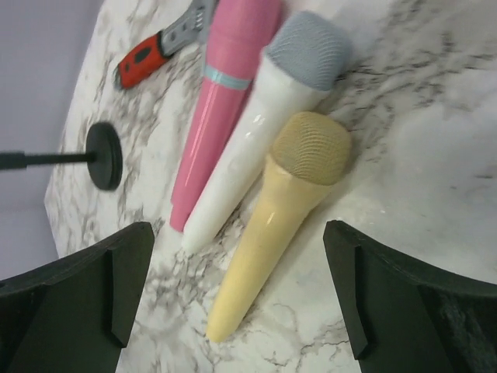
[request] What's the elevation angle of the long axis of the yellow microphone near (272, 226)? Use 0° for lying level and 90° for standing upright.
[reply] 6 degrees
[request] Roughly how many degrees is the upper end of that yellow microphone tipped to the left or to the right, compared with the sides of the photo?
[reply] 27 degrees to the right
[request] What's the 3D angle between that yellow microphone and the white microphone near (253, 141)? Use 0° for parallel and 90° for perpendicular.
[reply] 12 degrees
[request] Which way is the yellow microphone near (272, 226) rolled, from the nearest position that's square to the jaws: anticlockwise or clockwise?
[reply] clockwise
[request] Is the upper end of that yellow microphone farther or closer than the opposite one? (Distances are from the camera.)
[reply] closer
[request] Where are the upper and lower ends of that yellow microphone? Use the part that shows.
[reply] (327, 117) and (213, 341)
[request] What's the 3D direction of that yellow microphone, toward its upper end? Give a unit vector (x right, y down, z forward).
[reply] [0.31, -0.76, -0.57]
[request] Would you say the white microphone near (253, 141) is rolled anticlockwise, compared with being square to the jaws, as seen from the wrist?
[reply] no
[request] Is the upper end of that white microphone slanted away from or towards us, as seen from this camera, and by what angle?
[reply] 41 degrees towards us
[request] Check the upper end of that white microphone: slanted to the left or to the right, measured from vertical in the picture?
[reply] to the right
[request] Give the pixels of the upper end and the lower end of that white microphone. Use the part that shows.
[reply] (327, 20) and (186, 251)
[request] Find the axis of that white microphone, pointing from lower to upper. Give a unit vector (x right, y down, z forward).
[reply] [0.42, -0.62, -0.66]
